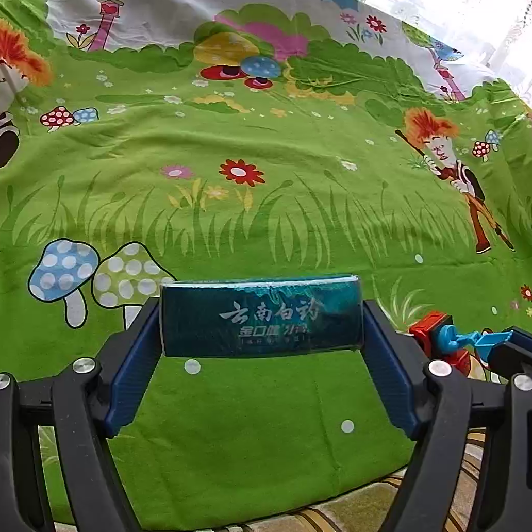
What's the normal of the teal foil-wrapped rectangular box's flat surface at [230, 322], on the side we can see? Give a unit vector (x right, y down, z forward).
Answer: (0.11, -0.02, -0.99)
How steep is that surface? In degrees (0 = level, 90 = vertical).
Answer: 29°.
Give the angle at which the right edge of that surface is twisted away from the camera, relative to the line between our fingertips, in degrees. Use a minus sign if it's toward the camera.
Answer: 4
